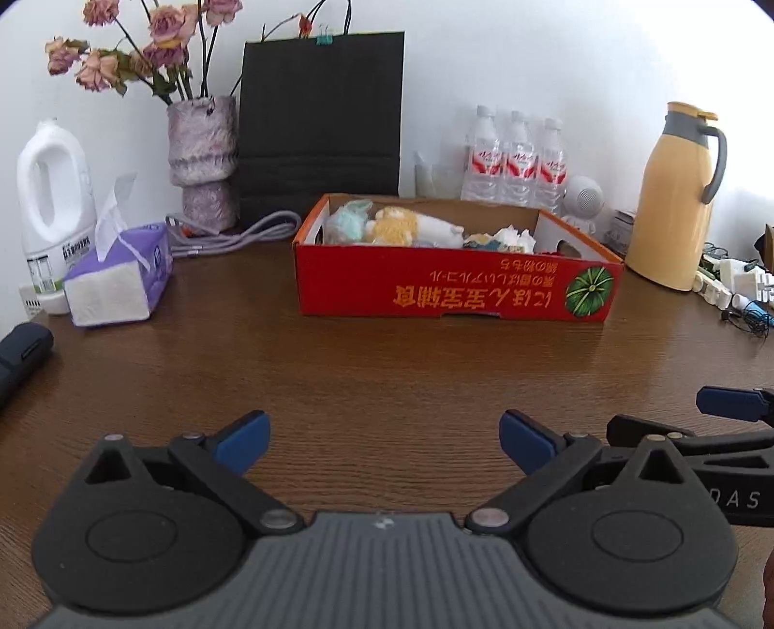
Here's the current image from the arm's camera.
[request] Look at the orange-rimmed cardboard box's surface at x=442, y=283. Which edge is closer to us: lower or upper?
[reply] Upper.
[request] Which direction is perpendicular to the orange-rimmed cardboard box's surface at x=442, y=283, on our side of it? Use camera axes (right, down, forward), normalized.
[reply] [0.03, 0.52, -0.85]
